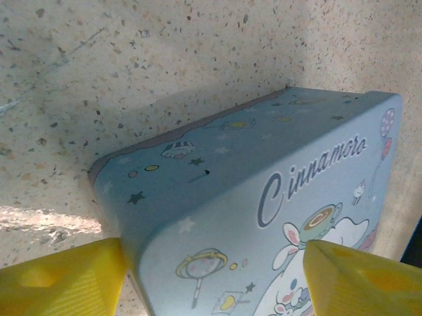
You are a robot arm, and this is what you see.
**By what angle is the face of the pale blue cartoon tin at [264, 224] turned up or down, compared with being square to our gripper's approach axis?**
5 degrees up.

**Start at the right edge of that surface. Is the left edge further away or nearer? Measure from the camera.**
Nearer.

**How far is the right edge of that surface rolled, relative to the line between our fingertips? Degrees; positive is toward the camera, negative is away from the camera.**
-36

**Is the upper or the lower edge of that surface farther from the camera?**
Lower.

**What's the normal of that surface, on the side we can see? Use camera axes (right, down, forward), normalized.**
x=0.58, y=0.31, z=-0.76

